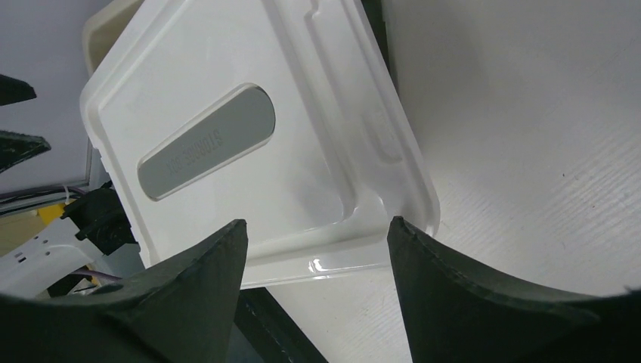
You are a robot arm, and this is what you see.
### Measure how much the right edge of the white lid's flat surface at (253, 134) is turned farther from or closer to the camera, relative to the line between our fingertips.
closer by 32 deg

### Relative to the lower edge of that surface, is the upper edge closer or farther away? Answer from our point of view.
closer

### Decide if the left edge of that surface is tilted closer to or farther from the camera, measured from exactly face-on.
farther

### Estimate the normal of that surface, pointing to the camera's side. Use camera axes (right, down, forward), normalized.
(-0.53, 0.24, -0.82)

